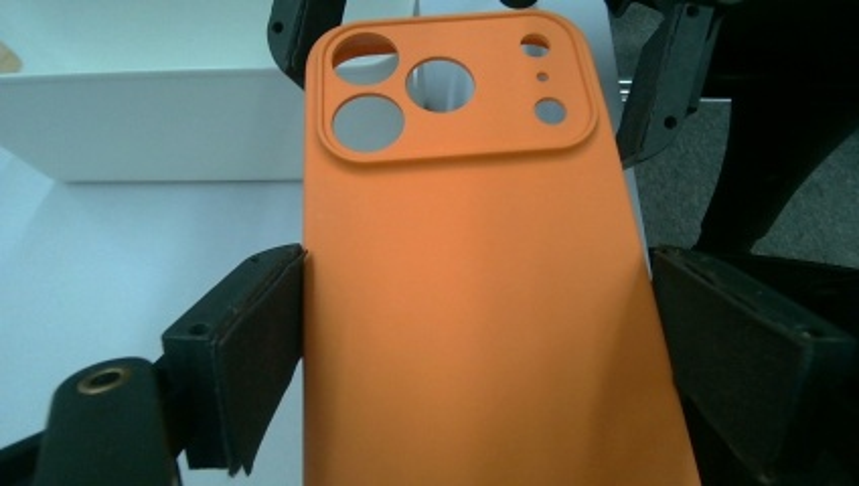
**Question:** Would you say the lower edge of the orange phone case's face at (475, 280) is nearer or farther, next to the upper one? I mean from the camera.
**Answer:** nearer

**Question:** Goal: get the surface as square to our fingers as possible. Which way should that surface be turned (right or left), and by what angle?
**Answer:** turn it 1 degree left

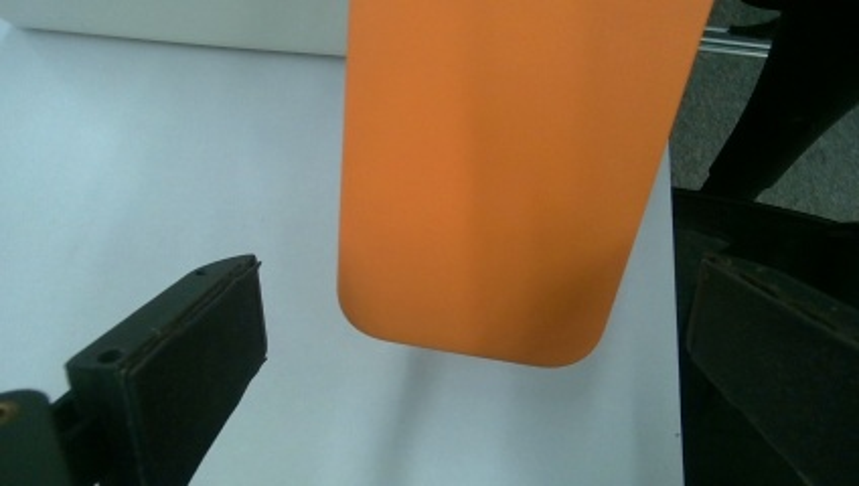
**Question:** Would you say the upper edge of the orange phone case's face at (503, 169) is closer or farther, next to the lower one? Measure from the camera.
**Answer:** closer

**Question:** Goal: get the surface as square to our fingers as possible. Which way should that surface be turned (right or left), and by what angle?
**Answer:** turn it 5 degrees right

